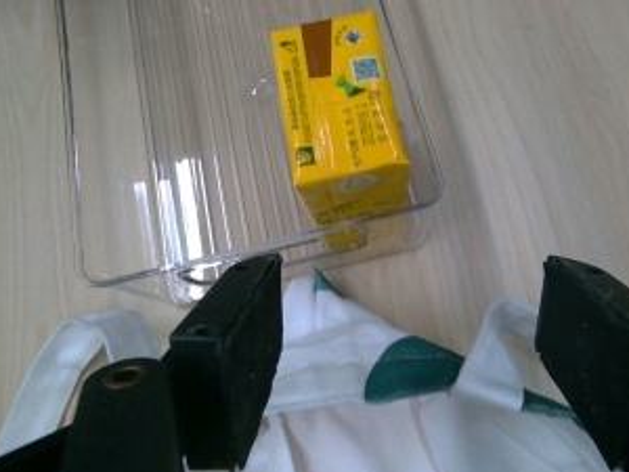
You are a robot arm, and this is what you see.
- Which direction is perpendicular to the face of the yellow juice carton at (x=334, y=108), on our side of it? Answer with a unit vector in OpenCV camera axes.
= x=-0.18, y=-0.26, z=-0.95
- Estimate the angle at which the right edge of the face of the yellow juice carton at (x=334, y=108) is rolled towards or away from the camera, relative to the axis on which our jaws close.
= towards the camera by 5°
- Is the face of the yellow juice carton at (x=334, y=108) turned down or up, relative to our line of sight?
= up
